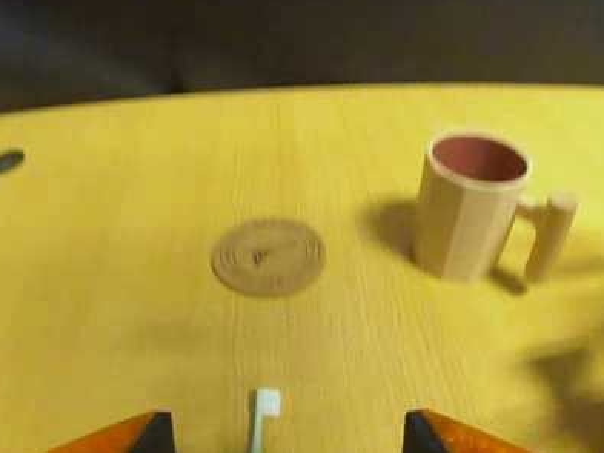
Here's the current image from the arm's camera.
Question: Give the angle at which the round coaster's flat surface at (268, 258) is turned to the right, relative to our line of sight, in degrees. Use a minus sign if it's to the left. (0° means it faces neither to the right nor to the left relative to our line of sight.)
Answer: -4

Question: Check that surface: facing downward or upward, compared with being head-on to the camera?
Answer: upward

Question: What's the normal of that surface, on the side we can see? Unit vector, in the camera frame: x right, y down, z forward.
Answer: (0.00, -0.74, -0.67)

